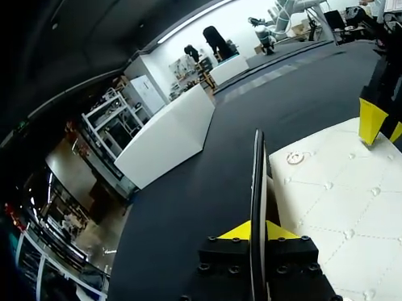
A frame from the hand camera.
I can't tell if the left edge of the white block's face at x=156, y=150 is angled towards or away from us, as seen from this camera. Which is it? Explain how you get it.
Normal (right, down, forward): x=-0.15, y=0.51, z=-0.85
Result: Away from us.
